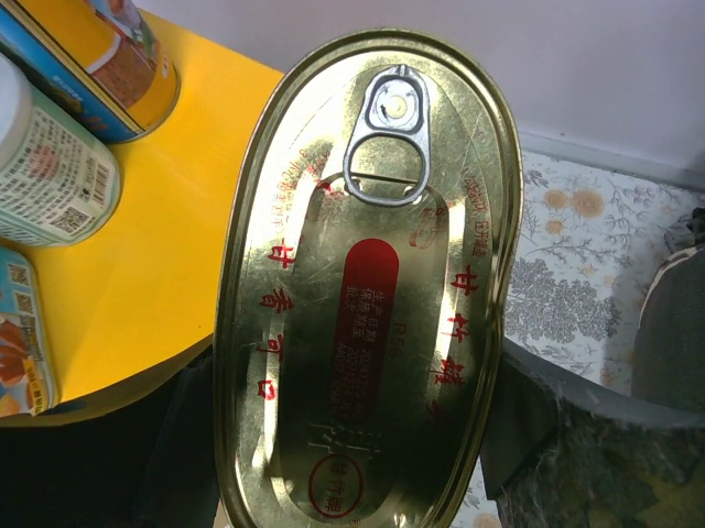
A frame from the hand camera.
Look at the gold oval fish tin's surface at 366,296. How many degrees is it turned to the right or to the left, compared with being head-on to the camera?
0°

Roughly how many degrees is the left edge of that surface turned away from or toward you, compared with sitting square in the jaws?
0°

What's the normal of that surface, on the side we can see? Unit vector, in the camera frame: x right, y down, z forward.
[-0.02, -0.07, -1.00]

